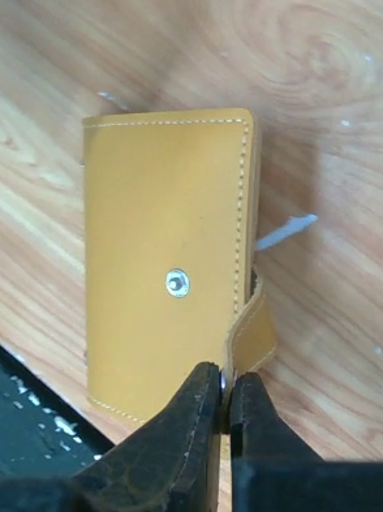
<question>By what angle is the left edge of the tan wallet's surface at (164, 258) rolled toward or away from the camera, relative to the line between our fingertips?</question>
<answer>Away from the camera by 32°.</answer>
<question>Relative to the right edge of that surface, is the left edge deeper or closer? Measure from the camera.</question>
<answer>Deeper.</answer>
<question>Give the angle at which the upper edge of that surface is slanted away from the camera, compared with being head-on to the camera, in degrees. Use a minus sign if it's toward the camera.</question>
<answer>-3</answer>
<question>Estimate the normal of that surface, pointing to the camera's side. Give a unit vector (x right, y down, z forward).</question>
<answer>(-0.62, 0.04, -0.78)</answer>
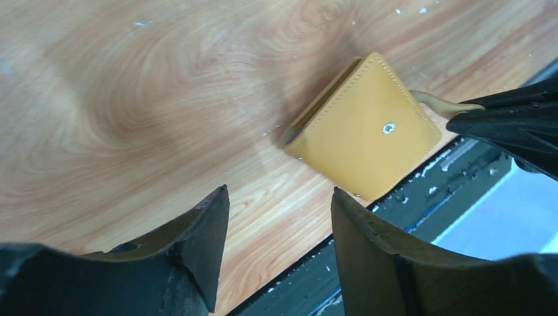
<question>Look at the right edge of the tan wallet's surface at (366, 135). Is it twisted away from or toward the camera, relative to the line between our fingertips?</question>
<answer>Away from the camera.</answer>
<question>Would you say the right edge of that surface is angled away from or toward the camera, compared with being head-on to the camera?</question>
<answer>Away from the camera.</answer>
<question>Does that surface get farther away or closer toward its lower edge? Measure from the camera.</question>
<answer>Farther away.</answer>
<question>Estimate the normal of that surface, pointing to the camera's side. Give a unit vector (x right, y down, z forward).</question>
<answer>(0.28, 0.50, -0.82)</answer>
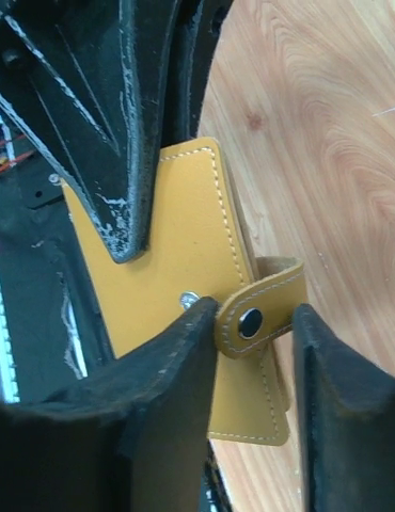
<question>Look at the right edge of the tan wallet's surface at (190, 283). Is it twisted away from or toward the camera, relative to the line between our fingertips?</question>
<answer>Toward the camera.</answer>
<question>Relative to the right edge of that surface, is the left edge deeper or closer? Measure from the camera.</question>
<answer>Deeper.</answer>
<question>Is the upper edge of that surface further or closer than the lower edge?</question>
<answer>Closer.</answer>
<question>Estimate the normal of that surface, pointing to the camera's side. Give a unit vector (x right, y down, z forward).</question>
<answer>(-0.59, 0.25, -0.77)</answer>
